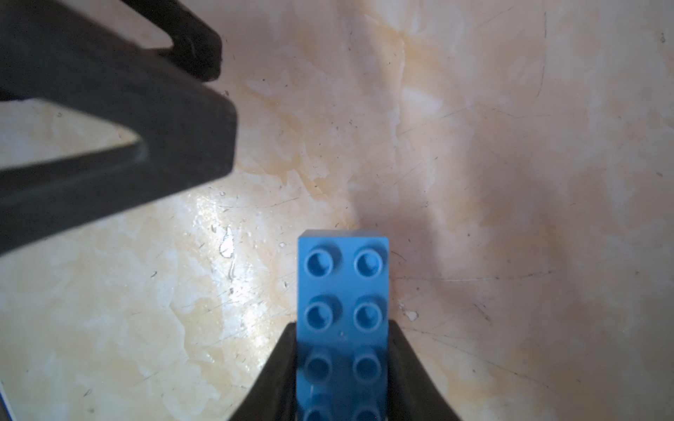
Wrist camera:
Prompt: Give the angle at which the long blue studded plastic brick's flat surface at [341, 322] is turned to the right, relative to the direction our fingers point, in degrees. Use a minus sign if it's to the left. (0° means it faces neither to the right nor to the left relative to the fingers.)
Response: -3

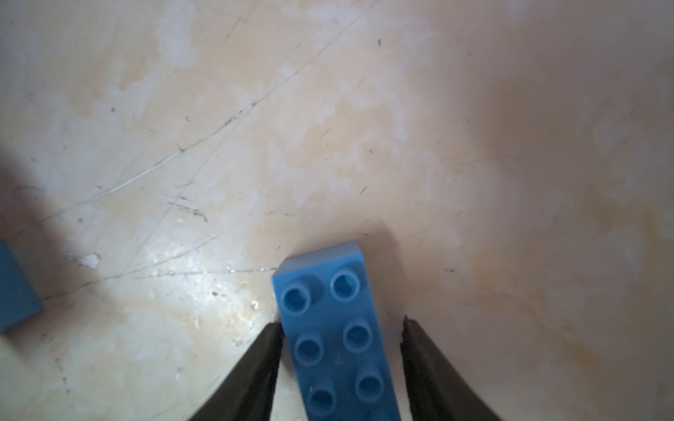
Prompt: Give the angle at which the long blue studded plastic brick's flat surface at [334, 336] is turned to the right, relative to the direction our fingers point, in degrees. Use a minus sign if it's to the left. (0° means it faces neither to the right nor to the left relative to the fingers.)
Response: 2

